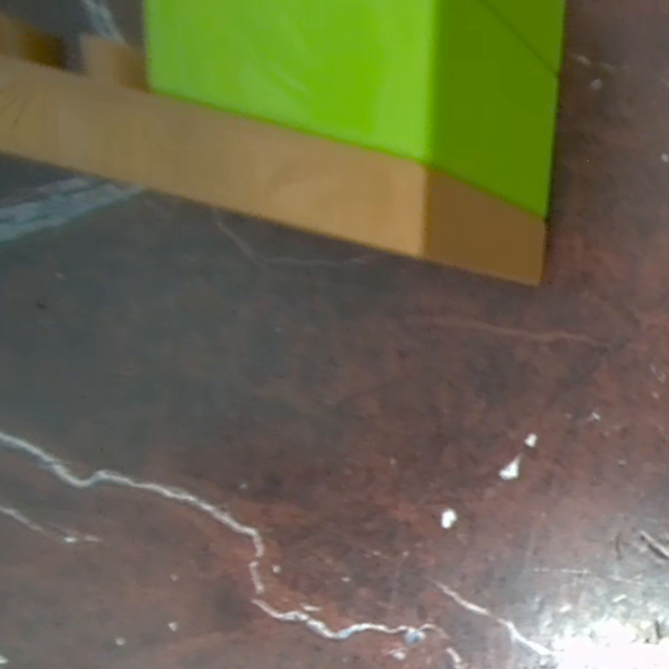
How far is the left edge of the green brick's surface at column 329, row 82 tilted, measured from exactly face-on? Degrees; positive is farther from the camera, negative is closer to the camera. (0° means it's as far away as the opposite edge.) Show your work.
Normal (right, down, forward): (-0.61, 0.02, -0.79)
Result: 37
